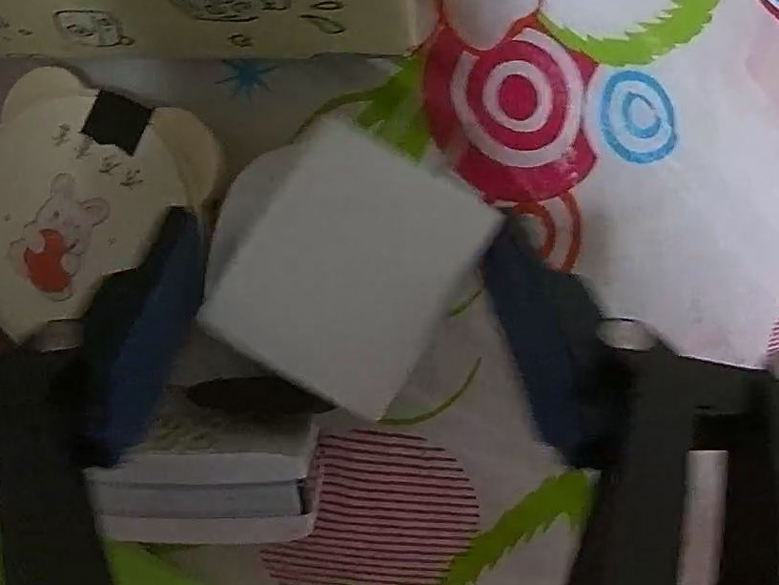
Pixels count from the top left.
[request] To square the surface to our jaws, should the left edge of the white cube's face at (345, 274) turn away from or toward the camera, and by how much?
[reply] turn it away from the camera by 2°
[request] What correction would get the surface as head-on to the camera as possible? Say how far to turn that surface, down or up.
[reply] turn it up by 3°
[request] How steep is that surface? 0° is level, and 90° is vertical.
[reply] 4°
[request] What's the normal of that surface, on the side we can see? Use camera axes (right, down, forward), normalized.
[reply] [0.13, 0.08, -0.99]
